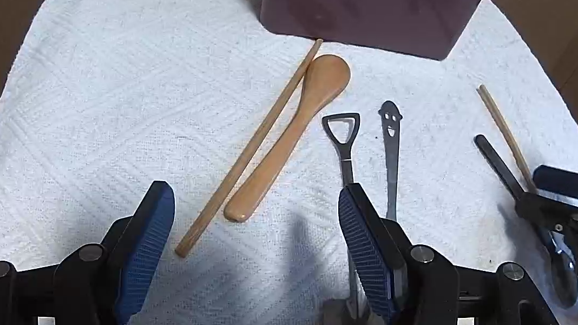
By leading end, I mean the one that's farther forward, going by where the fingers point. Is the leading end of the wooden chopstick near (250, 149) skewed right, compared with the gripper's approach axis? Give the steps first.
Ends: upper (319, 41); lower (179, 256)
Axis, lower to upper (right, down, forward): (0.41, -0.75, 0.52)
Fingers: (-0.11, -0.44, 0.89)
Result: Yes

